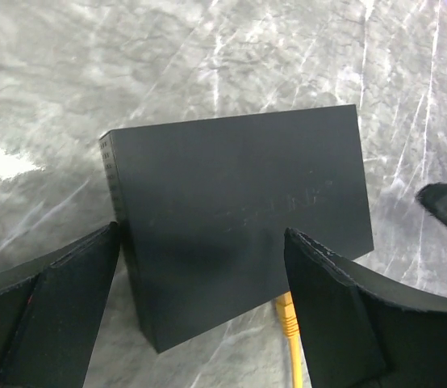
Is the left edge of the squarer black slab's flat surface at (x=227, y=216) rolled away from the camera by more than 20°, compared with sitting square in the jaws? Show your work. Normal (right, down, forward): x=0.52, y=0.00, z=-0.85
Line between the fingertips: x=1.00, y=0.01, z=0.03
Result: no
